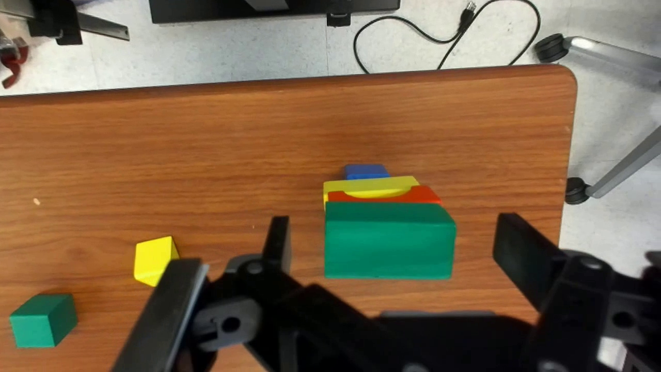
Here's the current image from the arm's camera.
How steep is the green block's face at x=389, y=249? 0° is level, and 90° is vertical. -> 3 degrees.
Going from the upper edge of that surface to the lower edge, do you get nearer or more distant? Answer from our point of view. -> More distant.
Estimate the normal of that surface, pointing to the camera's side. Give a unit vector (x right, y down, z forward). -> [-0.04, 0.20, -0.98]
